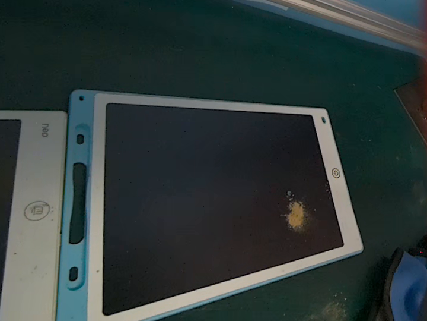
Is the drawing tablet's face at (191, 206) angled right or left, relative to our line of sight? right
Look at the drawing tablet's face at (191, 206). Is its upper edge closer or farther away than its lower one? farther away
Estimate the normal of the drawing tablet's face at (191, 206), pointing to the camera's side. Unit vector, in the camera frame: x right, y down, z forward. (0.45, -0.39, -0.80)
